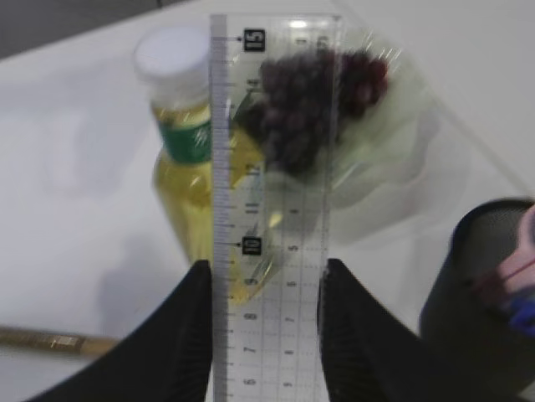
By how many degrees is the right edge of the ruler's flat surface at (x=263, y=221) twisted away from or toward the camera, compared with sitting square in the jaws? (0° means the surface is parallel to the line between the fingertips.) Toward the camera by 3°
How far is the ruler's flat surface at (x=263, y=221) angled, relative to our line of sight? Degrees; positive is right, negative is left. -2
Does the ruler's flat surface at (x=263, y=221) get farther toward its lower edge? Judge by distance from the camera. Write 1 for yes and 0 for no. 1
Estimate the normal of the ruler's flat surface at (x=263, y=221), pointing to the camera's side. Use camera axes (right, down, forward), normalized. x=-0.02, y=0.22, z=-0.97
